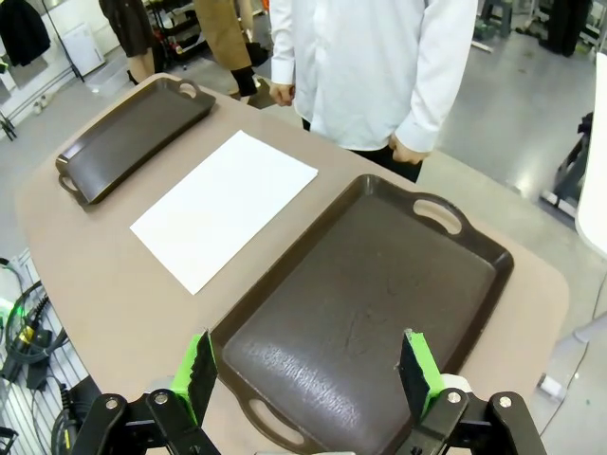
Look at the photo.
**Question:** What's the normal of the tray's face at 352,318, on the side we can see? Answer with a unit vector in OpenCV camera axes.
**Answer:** (-0.11, -0.56, -0.82)

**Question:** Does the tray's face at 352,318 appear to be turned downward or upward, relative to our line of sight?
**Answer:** Up.

